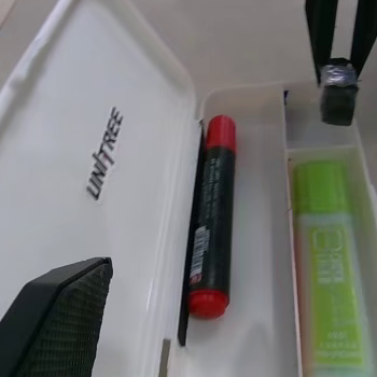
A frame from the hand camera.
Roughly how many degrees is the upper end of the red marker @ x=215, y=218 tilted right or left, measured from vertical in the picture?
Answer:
right by 5°
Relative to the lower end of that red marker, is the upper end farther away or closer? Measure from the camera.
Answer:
farther away
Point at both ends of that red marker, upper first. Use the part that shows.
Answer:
x=223, y=115 and x=206, y=318
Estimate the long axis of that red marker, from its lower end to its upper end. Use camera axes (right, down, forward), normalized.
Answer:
x=0.10, y=-0.73, z=0.68
